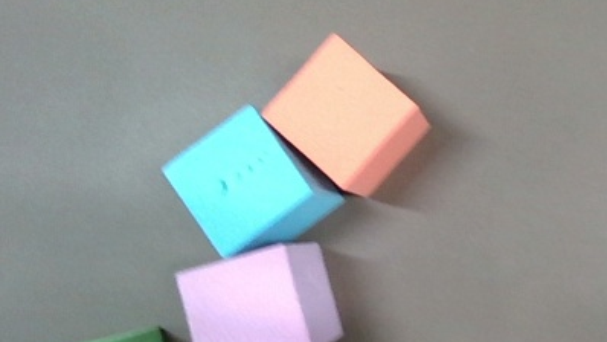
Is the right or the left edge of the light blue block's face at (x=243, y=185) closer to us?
right
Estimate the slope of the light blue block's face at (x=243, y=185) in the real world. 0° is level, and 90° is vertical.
0°
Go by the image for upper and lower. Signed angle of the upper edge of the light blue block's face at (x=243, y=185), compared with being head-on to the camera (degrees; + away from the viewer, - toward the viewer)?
6
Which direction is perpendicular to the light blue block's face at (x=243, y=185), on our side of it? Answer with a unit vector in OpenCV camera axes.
(-0.32, -0.12, -0.94)
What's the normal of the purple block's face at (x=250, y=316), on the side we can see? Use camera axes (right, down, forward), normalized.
(-0.32, -0.13, -0.94)
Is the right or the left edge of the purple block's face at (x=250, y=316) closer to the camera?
right
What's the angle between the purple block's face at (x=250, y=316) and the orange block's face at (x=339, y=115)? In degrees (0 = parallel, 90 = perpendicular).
0°
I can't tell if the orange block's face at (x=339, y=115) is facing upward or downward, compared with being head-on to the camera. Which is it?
up
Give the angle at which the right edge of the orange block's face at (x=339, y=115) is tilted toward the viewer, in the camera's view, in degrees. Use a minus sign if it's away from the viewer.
16
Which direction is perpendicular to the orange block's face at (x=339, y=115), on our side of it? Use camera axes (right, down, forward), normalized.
(-0.32, -0.12, -0.94)
